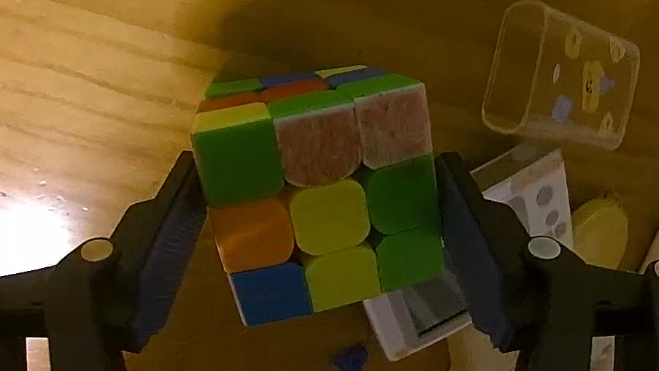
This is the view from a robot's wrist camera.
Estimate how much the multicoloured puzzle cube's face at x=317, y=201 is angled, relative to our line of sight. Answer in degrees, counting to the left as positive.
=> -10
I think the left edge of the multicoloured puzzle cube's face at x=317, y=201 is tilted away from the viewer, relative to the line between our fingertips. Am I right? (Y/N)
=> N
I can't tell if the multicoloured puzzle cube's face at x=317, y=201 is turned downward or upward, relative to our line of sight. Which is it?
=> downward
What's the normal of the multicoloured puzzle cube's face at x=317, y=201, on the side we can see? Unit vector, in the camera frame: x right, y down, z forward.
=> [0.18, 0.35, -0.92]
